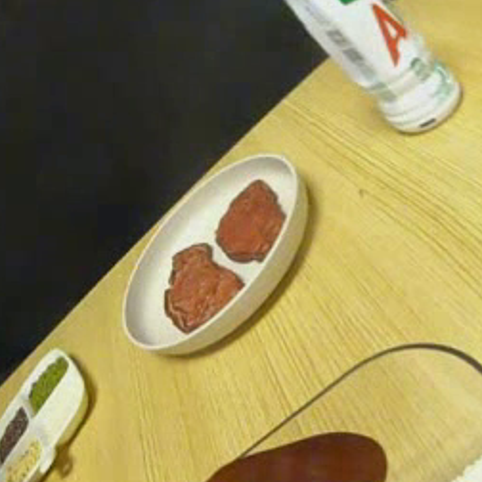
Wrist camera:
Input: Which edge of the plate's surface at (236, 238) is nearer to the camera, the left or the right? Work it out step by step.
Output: Normal (right, down, forward): [-0.67, -0.57, -0.48]
Result: Right.
